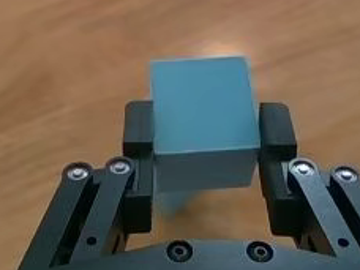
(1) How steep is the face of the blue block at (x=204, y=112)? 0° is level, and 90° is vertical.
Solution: 3°
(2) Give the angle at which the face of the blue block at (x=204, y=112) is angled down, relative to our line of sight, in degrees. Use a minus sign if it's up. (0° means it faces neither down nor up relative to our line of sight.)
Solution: -32
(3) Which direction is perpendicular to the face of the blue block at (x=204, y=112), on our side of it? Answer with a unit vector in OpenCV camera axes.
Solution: x=-0.02, y=-0.51, z=-0.86
